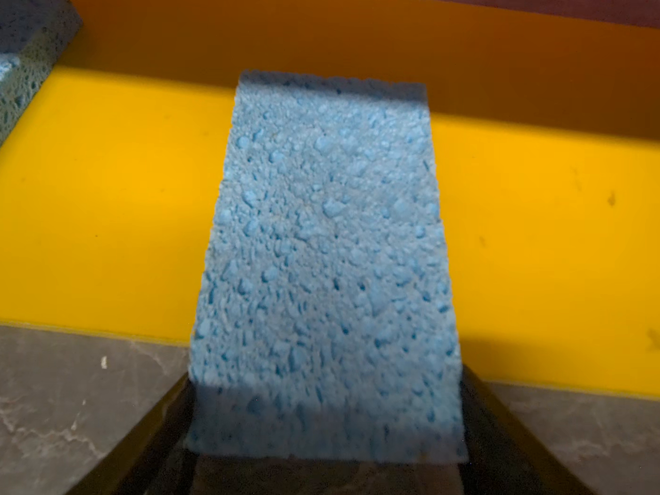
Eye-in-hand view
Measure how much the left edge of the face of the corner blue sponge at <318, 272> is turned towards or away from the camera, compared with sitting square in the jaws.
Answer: 3 deg towards the camera.
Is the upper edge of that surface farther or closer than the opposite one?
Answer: Farther.
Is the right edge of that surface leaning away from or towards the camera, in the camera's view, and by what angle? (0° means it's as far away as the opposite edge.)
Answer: 3 deg away from the camera.
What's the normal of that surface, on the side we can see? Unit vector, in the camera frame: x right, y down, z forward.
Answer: (0.08, -0.40, -0.91)
